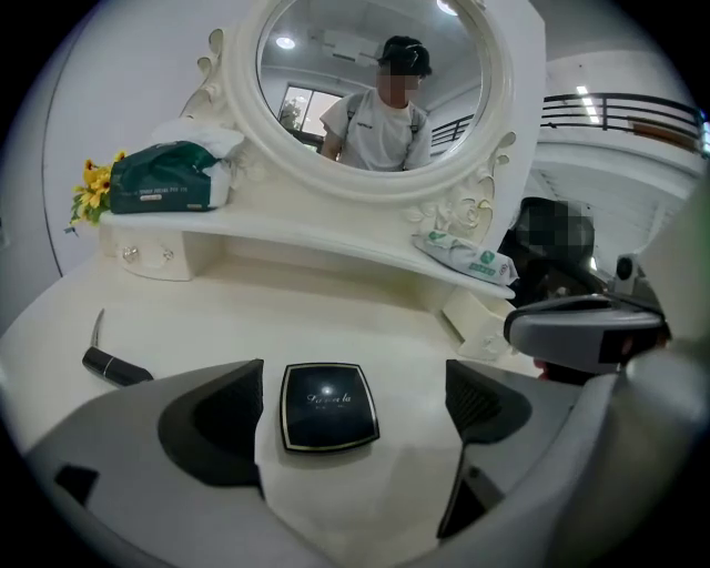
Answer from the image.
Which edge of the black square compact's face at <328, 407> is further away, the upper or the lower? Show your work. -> Normal (right, down, forward): [0.23, -0.82, -0.53]
Result: Upper
